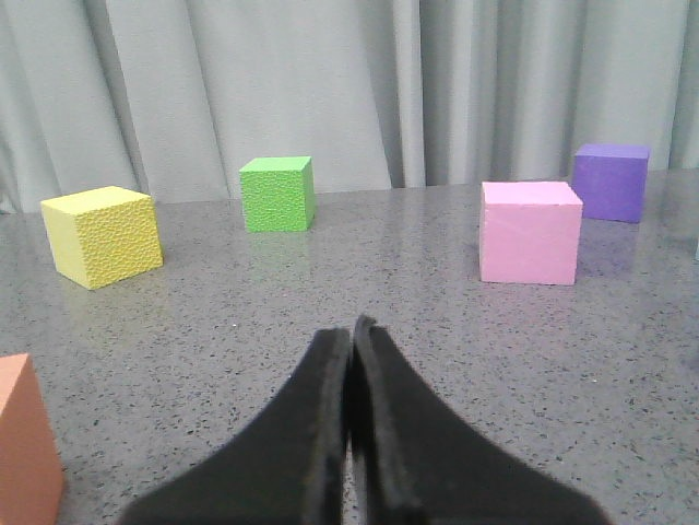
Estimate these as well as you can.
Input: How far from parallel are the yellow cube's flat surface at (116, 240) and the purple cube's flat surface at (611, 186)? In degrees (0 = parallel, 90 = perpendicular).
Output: 79°
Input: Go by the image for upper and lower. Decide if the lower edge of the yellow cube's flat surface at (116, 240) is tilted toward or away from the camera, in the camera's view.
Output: away from the camera
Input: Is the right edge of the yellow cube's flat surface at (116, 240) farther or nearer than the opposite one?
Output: farther
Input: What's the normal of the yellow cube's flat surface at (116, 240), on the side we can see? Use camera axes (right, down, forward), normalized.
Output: x=0.75, y=0.22, z=-0.63
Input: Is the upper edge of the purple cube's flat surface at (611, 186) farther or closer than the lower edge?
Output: closer
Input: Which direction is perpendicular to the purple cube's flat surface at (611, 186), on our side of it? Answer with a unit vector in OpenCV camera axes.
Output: x=-0.51, y=0.35, z=-0.78
